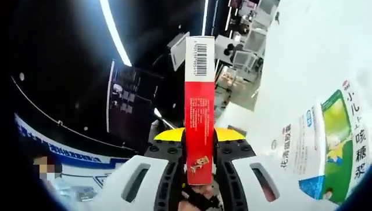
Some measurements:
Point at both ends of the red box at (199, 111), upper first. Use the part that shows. (200, 36) and (198, 184)
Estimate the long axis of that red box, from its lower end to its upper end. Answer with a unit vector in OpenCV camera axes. x=0.02, y=-1.00, z=-0.03
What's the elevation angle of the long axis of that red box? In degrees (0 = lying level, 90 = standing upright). 25 degrees
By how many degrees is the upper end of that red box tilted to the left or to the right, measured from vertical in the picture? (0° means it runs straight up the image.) to the right by 1 degree
